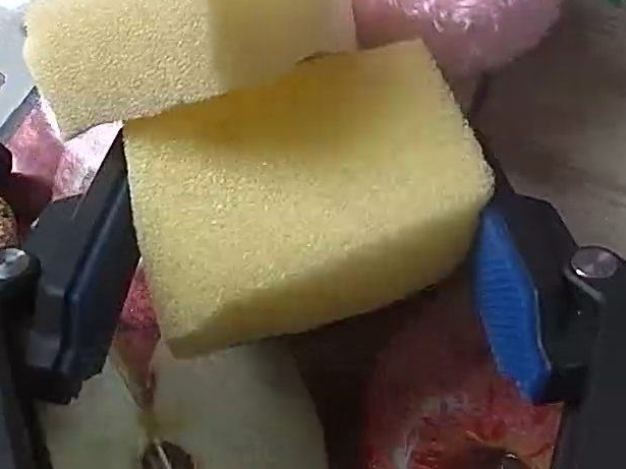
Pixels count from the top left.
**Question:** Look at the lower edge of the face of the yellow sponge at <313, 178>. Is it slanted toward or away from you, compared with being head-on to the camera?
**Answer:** toward

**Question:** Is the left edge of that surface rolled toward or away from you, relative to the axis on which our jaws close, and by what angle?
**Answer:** away by 4°

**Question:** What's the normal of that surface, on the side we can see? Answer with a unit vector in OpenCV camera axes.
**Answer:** x=-0.04, y=-0.40, z=-0.92

